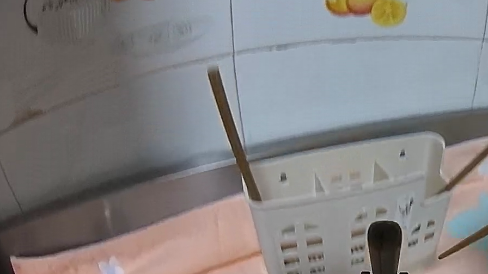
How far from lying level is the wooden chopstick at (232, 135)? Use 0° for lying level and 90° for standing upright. 81°
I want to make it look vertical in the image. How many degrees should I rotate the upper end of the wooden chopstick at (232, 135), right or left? Turn it right by 19°
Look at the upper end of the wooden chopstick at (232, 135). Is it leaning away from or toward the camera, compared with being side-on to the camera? Toward
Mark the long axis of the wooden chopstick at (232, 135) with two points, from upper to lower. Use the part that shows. (211, 67) and (257, 202)
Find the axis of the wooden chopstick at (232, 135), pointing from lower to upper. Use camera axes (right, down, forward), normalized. (-0.29, -0.83, -0.48)
